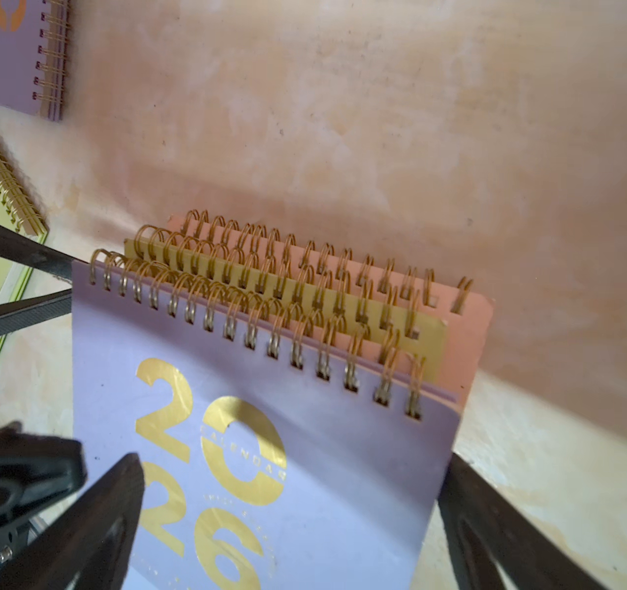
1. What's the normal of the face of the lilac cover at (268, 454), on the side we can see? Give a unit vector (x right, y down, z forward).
(-0.37, 0.19, -0.91)
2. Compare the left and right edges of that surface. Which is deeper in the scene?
The left edge.
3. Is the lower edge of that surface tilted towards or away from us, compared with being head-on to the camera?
Away from us.
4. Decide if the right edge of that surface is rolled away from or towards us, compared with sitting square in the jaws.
Towards us.
